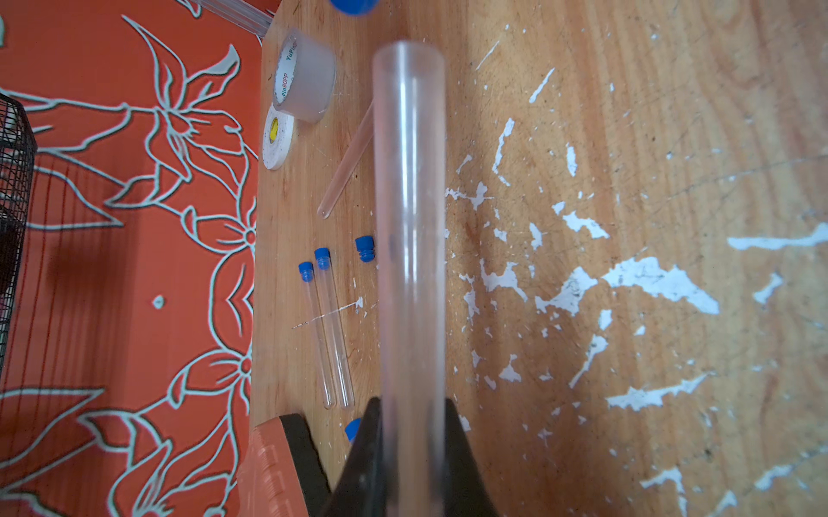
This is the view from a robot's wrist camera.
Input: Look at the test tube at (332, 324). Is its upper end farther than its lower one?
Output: Yes.
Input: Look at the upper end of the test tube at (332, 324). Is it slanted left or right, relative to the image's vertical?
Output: Left.
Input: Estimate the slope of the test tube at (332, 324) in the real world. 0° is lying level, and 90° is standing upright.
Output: 1 degree.
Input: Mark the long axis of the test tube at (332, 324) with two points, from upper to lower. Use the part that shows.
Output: (320, 248) and (346, 408)
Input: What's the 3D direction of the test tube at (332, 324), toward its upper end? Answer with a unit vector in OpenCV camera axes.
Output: x=-0.27, y=-0.90, z=0.35
